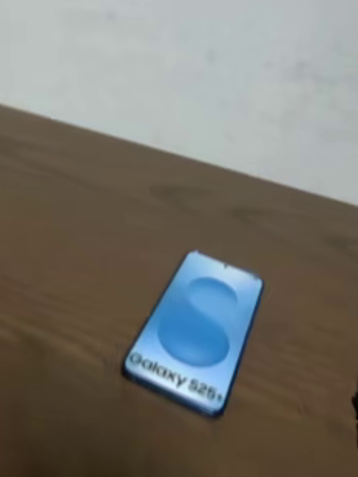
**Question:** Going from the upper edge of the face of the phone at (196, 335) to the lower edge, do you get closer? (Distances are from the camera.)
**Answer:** Yep.

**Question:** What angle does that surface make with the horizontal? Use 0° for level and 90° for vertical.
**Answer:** 0 degrees.

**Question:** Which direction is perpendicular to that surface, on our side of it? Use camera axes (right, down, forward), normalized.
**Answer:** x=0.24, y=-0.78, z=-0.58

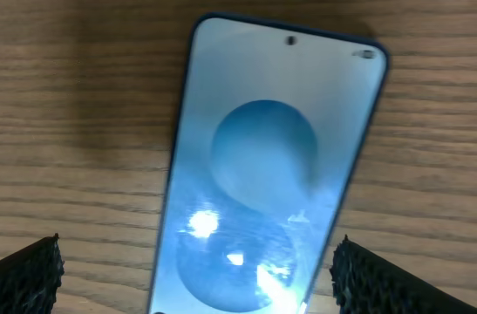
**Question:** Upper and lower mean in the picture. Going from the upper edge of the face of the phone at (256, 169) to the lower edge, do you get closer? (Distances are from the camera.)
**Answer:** Nope.

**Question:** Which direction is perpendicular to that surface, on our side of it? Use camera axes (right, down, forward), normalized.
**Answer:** x=0.05, y=0.27, z=-0.96

